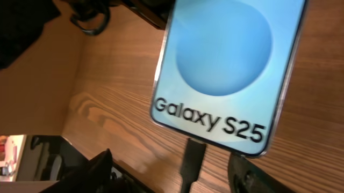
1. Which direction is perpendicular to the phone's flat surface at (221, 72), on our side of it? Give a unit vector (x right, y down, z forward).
[-0.47, -0.07, -0.88]
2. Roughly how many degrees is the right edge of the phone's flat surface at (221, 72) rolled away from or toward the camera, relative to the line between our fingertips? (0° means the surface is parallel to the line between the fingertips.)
28° toward the camera
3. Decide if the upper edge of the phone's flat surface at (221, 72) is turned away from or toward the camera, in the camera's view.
away from the camera
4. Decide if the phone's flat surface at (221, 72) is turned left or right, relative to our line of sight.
left
